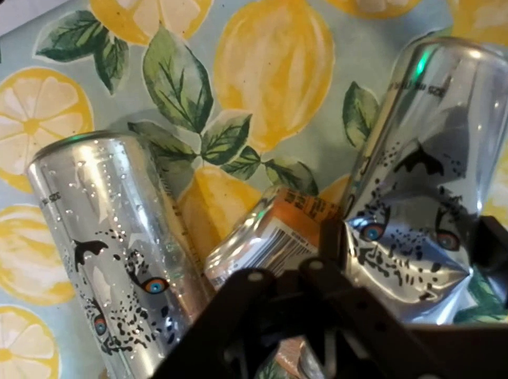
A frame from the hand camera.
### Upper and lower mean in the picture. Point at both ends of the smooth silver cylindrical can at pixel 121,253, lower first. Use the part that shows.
167,367 and 73,135

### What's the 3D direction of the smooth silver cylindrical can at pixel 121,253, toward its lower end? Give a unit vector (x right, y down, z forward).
[0.37, 0.92, -0.11]

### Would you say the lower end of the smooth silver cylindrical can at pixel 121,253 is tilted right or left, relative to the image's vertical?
Right.

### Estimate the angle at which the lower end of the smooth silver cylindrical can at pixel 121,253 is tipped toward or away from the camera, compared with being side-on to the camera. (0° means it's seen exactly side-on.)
Toward the camera by 5 degrees.

